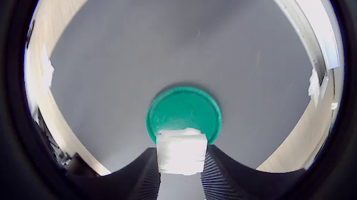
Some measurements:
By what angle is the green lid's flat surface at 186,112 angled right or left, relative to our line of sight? 4 degrees right
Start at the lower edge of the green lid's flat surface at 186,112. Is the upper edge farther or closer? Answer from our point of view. Closer
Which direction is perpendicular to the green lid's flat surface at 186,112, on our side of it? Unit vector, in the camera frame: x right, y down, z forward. [0.02, 0.16, -0.99]
